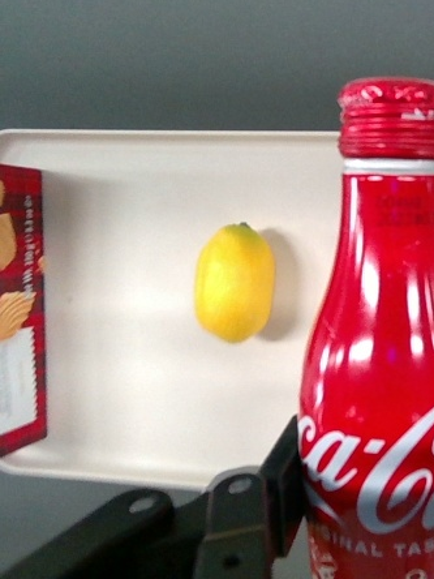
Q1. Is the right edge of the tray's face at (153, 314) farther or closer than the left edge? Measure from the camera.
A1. Closer

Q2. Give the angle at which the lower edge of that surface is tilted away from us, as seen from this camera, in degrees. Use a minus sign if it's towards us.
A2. 8

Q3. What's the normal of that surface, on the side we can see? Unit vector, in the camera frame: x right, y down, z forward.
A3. x=-0.46, y=0.08, z=-0.88

